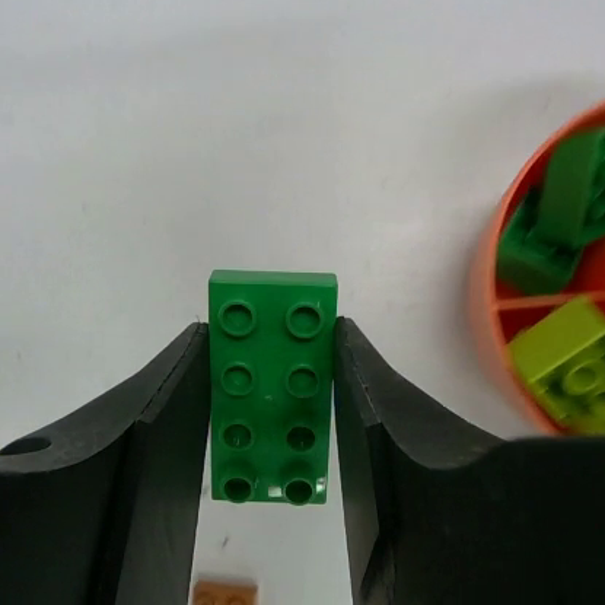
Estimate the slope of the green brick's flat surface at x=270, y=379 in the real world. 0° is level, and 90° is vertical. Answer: 23 degrees
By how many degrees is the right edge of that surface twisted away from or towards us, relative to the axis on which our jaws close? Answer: 0 degrees
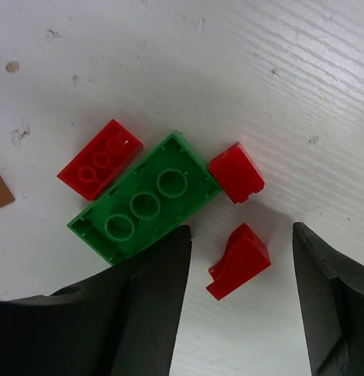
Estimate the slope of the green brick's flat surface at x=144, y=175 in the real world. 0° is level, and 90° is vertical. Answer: 1 degree
